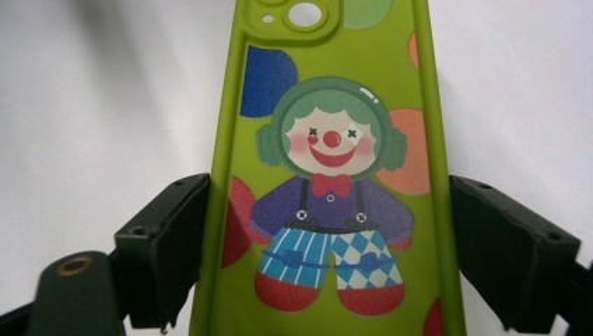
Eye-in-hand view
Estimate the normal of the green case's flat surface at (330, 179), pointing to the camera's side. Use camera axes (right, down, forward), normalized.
x=-0.02, y=-0.27, z=-0.96
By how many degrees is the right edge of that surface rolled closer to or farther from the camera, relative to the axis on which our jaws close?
Closer by 2 deg
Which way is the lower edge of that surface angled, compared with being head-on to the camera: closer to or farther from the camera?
Closer
